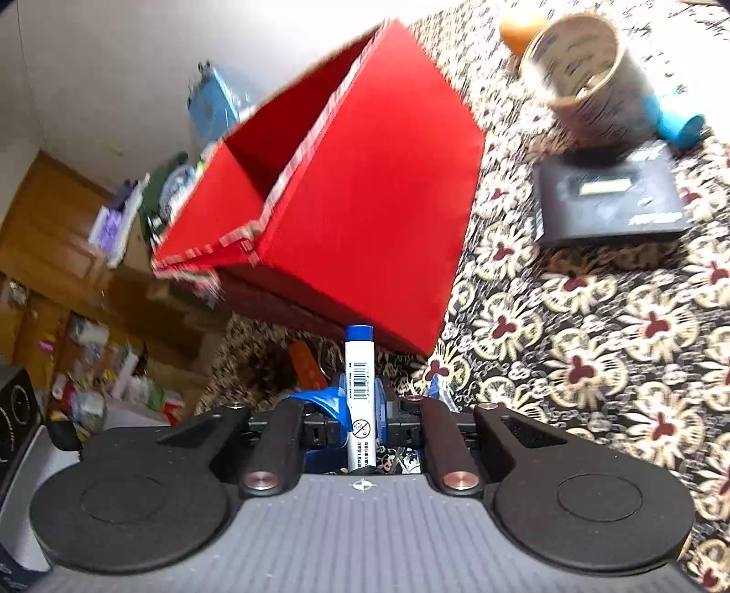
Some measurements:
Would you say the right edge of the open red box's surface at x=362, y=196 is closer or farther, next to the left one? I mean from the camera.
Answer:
Farther.
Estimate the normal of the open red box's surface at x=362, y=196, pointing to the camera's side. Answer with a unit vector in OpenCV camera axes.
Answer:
x=0.70, y=0.06, z=-0.72
